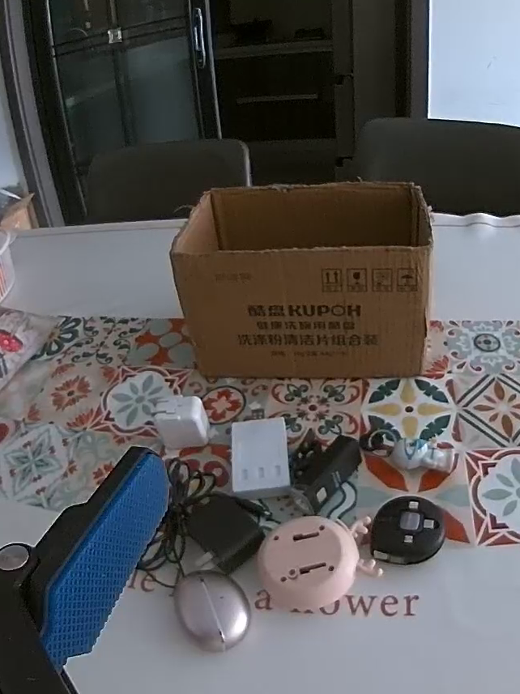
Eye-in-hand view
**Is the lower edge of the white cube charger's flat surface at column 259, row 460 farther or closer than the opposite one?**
closer

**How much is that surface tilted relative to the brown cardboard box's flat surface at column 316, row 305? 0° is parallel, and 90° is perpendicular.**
90 deg

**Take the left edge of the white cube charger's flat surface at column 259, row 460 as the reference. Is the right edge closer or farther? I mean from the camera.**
closer

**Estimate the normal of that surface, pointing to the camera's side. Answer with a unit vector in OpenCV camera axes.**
(-0.15, -0.74, -0.65)

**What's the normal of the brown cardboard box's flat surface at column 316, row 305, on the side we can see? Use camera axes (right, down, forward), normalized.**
(-0.17, 0.67, -0.73)

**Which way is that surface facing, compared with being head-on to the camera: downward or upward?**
downward

